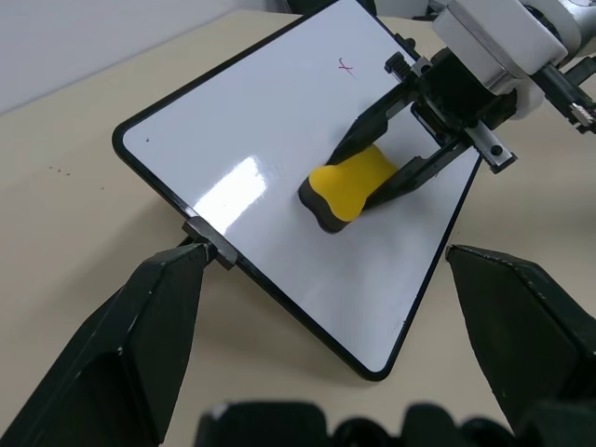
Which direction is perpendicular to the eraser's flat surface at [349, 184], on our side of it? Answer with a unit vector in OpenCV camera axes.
(0.36, -0.42, -0.83)
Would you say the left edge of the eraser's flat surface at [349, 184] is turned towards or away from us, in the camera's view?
towards
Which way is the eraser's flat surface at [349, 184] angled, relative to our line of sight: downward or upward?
up
